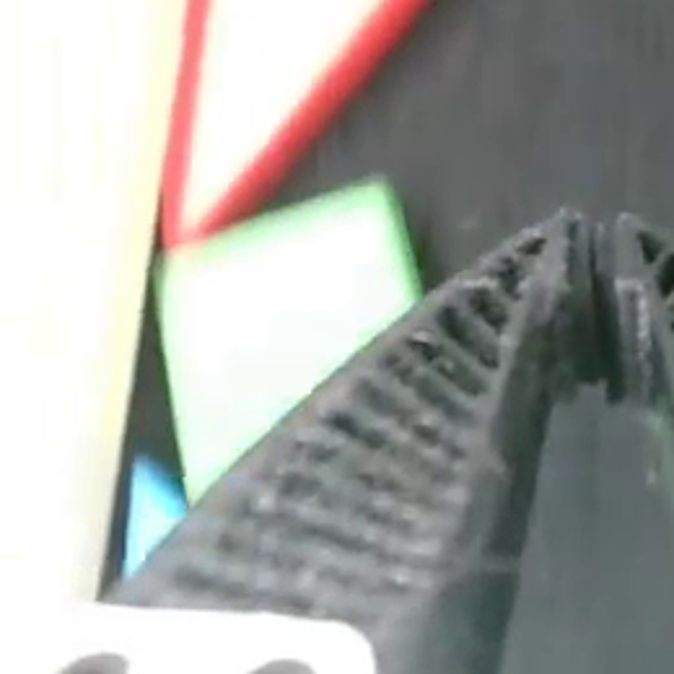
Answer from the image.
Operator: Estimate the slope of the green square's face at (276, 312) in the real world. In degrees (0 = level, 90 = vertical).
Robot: 2 degrees
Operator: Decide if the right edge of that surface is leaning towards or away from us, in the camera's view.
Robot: towards us
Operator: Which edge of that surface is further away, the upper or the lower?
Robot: the upper edge
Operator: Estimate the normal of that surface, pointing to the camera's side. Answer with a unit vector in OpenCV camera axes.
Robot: [-0.30, -0.22, -0.93]
